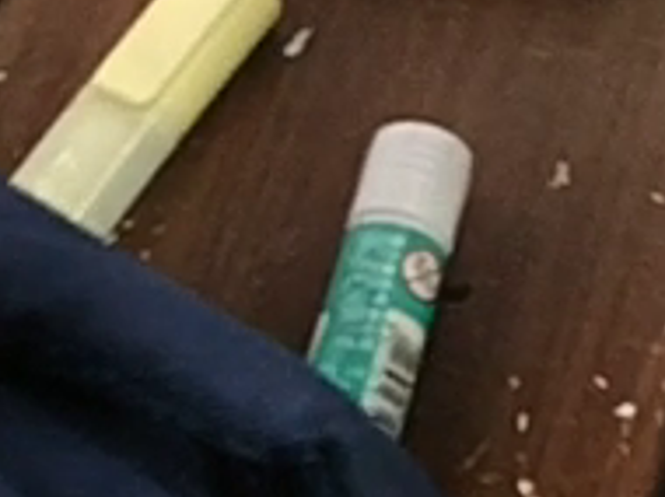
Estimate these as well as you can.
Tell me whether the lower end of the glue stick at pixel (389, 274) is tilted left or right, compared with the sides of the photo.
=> Left.
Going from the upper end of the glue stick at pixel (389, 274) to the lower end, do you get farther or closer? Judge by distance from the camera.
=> Closer.
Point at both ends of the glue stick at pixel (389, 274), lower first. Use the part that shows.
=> (346, 426) and (432, 123)
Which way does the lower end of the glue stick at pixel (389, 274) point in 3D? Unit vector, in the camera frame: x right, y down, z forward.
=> [-0.25, 0.82, -0.51]
